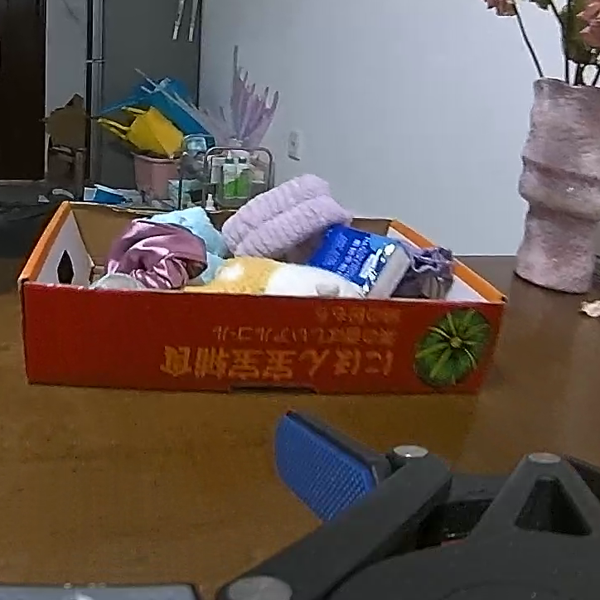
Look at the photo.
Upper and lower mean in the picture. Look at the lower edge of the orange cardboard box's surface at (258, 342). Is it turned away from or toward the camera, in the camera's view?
Away

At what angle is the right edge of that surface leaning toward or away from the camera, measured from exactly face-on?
Away by 11 degrees

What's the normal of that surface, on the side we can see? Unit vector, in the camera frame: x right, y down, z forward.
(0.23, 0.41, -0.88)

